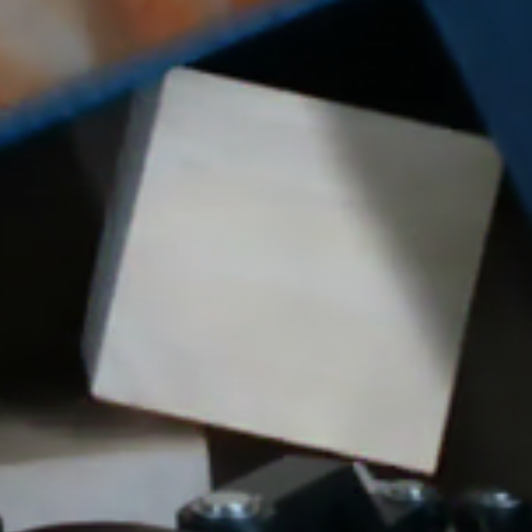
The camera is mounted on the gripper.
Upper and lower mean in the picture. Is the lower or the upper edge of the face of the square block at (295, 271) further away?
The lower edge.
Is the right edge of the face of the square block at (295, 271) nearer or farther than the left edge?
Farther.
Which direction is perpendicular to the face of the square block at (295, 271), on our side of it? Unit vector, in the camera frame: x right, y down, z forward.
[0.13, 0.14, -0.98]
